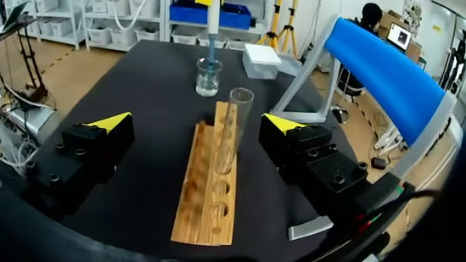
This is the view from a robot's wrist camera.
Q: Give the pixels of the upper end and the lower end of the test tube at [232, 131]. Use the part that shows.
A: [244, 88] and [219, 173]
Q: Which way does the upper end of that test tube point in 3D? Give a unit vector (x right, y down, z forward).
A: (0.17, -0.65, -0.74)
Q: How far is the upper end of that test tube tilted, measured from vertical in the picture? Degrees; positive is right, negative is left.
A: 16
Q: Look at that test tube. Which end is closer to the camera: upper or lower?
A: upper
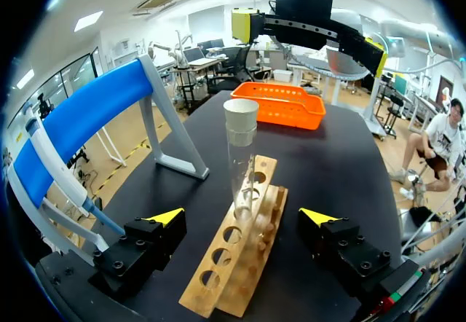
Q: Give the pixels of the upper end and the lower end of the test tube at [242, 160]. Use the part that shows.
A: [241, 99] and [243, 221]
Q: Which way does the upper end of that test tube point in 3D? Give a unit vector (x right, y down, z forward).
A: (-0.05, -0.71, -0.70)
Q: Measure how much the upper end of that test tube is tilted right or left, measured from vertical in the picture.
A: 1° left
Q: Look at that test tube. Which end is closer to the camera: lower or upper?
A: upper
